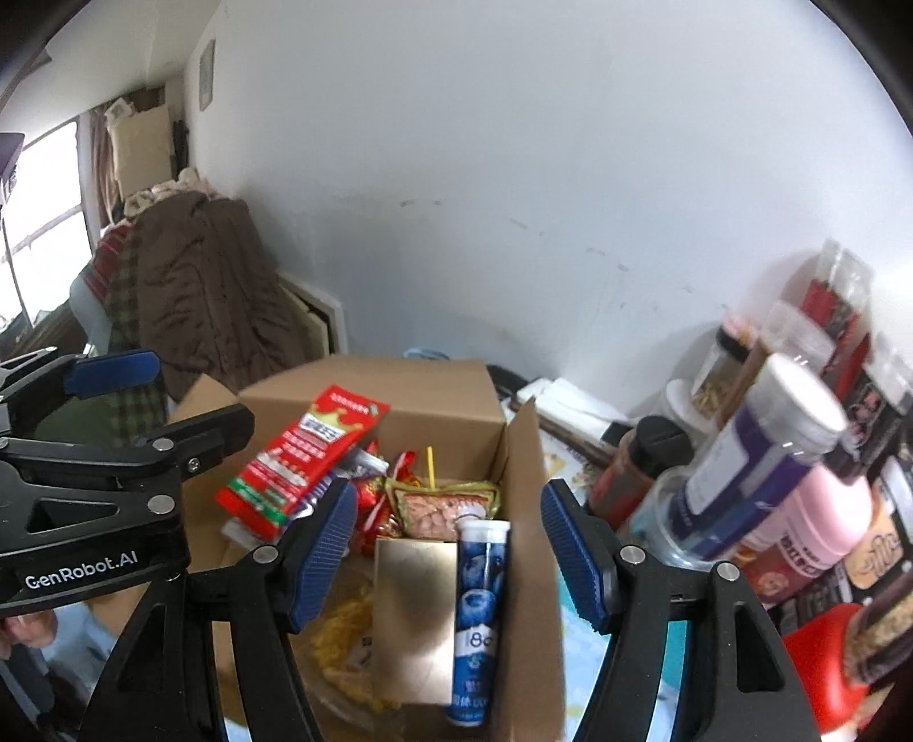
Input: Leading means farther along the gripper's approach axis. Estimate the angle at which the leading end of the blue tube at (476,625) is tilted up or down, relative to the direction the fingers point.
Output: up by 45 degrees
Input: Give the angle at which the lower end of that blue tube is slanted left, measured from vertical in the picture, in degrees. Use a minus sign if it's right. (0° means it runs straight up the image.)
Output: 4
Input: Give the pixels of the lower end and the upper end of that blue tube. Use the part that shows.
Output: (467,727) and (482,519)
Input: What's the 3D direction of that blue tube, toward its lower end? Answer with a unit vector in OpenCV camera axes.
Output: (-0.06, 0.84, -0.55)
